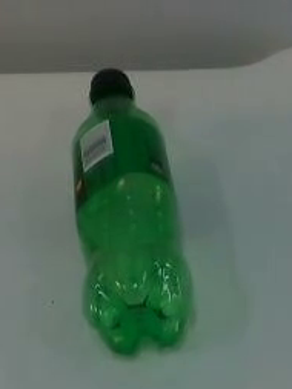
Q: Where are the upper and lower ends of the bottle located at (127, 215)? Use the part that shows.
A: (104, 70) and (147, 350)
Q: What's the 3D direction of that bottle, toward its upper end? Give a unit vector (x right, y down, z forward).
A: (-0.12, -0.69, 0.72)
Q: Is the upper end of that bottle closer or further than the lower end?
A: Further
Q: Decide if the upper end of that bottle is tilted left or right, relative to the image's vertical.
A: Left
